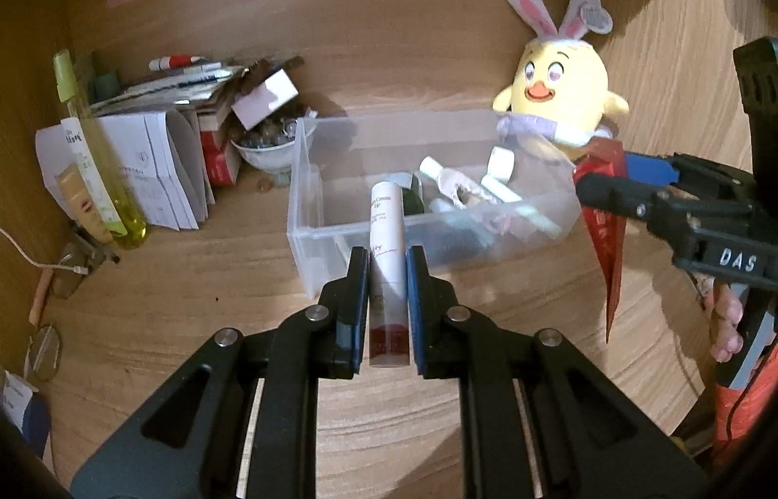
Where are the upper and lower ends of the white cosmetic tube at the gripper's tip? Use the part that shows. (x=386, y=181) and (x=390, y=366)
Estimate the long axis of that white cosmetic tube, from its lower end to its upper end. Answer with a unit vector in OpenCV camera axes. x=-0.02, y=-0.89, z=0.46
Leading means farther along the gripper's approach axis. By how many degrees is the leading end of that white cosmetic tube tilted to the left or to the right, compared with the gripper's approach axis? left by 1°
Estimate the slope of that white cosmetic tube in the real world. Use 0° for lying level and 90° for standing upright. 12°
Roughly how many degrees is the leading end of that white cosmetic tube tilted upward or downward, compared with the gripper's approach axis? up by 34°
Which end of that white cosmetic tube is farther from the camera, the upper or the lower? upper
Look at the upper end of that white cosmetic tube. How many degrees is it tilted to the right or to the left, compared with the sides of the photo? left by 1°
